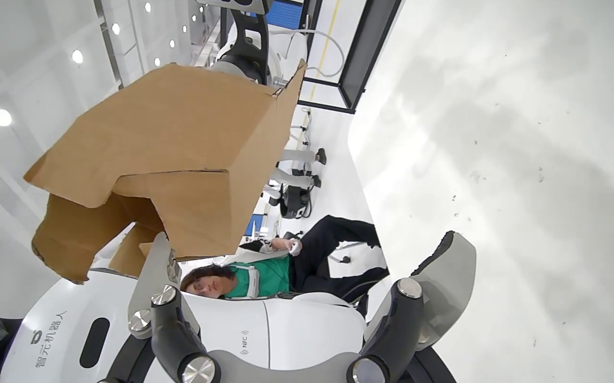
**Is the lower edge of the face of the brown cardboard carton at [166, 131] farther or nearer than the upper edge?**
Nearer.

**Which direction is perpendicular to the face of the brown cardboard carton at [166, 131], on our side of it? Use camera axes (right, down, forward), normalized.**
x=0.20, y=-0.64, z=-0.75

